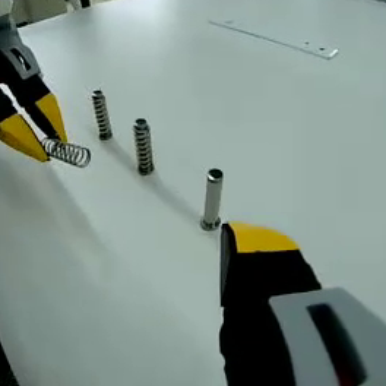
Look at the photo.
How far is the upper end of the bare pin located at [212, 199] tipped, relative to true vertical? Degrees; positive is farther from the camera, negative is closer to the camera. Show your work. Ends: upper [216, 168]; lower [208, 230]
Axis, lower to upper (right, down, forward): x=0.02, y=-0.67, z=-0.74
Up: x=0.01, y=-0.66, z=-0.75
Result: 1
